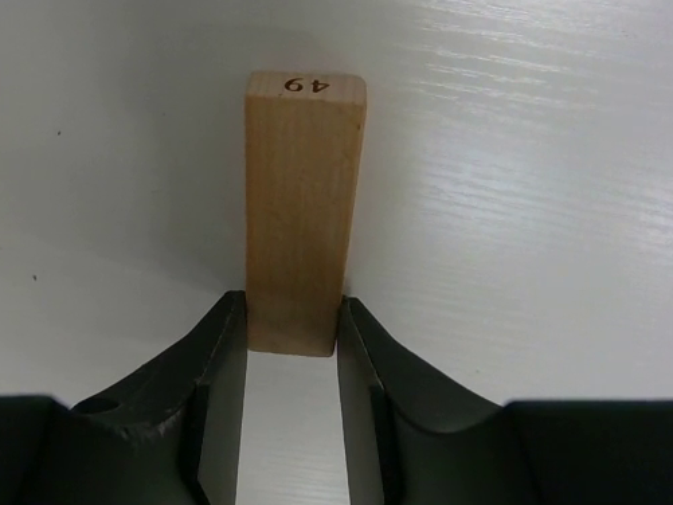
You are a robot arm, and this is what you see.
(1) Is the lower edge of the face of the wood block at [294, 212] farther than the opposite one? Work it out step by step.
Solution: Normal (right, down, forward): [-0.02, 0.61, -0.79]
Result: yes
